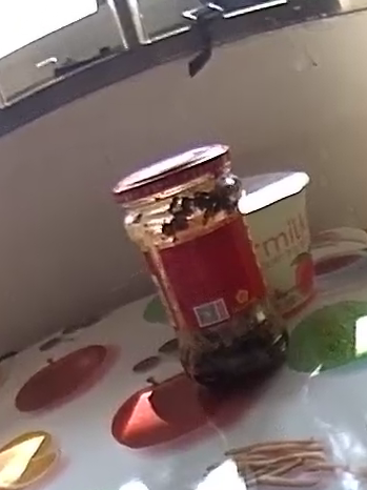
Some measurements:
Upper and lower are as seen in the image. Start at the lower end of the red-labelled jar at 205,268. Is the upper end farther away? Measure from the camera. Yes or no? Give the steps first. Ends: upper 175,154; lower 239,382
Axis, lower to upper (right, down, forward): [-0.29, -0.93, -0.23]
Result: no
